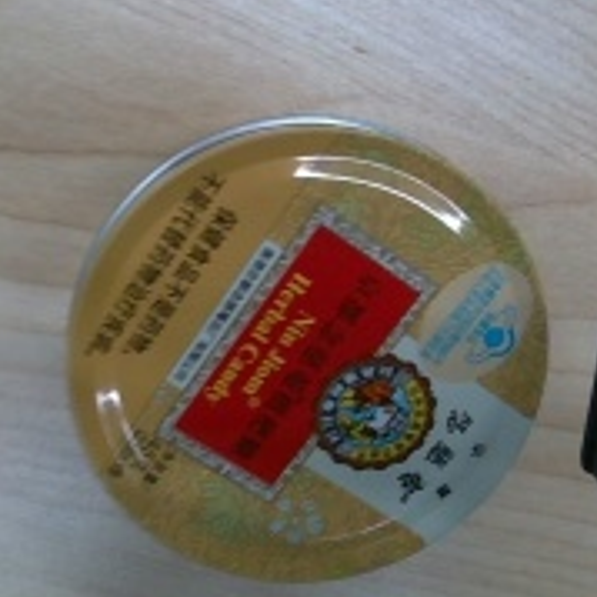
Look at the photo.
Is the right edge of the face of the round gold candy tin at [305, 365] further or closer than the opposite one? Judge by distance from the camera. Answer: further
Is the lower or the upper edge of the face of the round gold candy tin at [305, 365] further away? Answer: the lower edge
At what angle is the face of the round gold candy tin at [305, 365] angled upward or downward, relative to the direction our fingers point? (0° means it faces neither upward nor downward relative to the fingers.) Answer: 1° upward
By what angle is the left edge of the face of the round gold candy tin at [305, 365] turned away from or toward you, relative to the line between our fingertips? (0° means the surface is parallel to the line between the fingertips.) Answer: 3° toward me
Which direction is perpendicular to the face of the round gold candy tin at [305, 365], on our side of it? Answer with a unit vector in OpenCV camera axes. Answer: [0.16, 0.26, -0.95]
